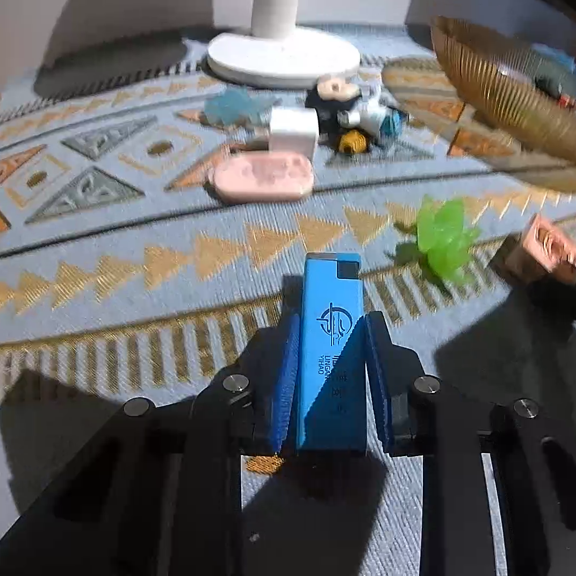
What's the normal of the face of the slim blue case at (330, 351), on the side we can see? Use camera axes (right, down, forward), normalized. (-0.01, -0.48, -0.88)
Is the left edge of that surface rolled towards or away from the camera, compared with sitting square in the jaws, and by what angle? 5 degrees towards.
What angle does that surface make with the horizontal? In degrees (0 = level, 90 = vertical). 4 degrees.
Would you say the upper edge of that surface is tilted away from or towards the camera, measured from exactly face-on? Away.
